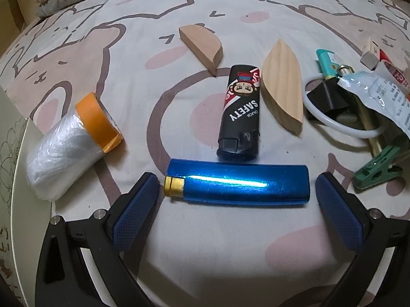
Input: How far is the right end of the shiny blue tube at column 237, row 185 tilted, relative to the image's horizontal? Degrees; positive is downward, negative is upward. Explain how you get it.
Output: Ends: right column 309, row 184; left column 165, row 178
Result: 2
